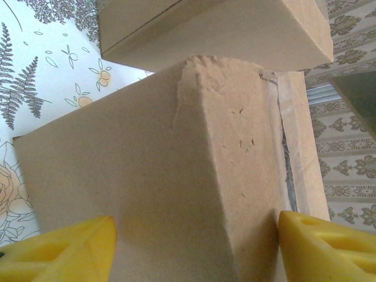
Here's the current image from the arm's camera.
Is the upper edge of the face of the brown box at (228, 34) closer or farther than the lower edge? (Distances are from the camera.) closer
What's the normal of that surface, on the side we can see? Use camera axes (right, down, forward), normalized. x=0.07, y=1.00, z=-0.01
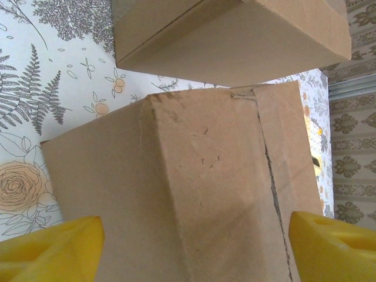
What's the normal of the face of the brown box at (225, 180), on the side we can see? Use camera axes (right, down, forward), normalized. x=0.67, y=-0.09, z=-0.74
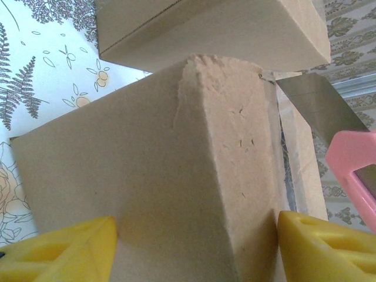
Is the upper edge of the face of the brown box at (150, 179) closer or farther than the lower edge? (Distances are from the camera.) closer
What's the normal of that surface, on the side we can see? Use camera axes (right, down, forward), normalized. x=-0.60, y=0.18, z=-0.78
